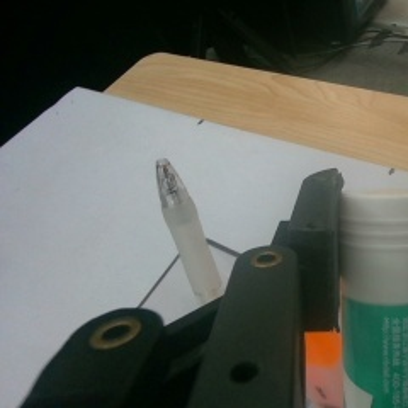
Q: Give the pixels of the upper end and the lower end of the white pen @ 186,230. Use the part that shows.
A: 160,159 and 212,300
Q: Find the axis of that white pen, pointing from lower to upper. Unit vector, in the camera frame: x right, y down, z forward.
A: (-0.27, -0.88, -0.40)
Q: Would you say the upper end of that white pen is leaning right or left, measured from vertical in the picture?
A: Left.
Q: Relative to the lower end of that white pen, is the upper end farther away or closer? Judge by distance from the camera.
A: Closer.
